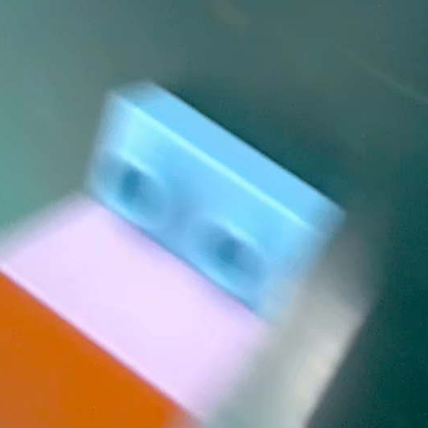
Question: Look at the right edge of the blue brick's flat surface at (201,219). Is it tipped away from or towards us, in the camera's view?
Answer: Towards.

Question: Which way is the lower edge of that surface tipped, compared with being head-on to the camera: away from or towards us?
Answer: Away.

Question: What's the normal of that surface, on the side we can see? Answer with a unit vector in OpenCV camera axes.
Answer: x=-0.41, y=0.28, z=-0.87

